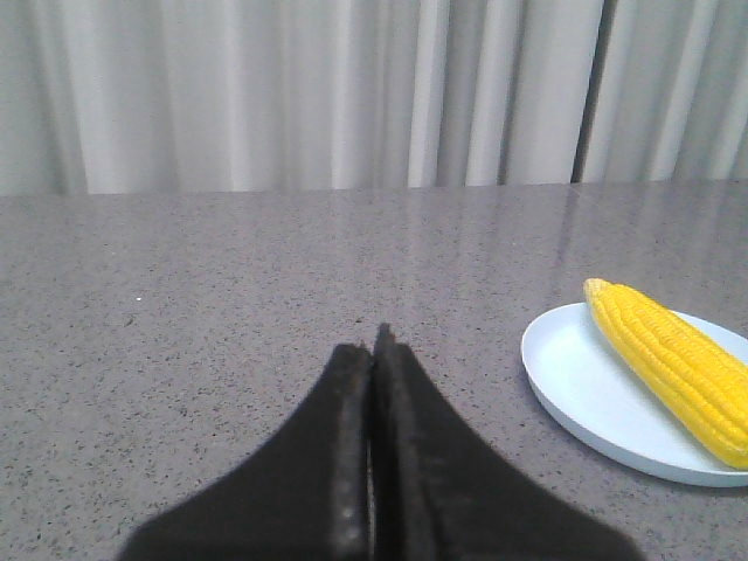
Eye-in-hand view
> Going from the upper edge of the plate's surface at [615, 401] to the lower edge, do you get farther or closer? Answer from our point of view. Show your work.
Normal (right, down, forward): x=0.04, y=-0.87, z=-0.49
Result: closer
